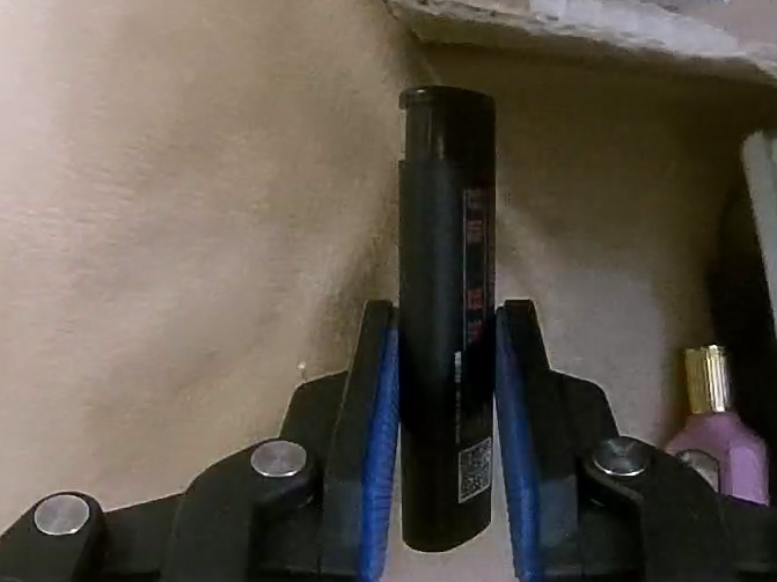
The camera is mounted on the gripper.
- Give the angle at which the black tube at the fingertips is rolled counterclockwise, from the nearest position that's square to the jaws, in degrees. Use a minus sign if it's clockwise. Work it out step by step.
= Ends: upper (450, 86); lower (444, 552)
Axis, lower to upper (right, down, forward): x=0.02, y=-1.00, z=-0.07
Fingers: x=0.07, y=-0.47, z=0.88
Result: -1
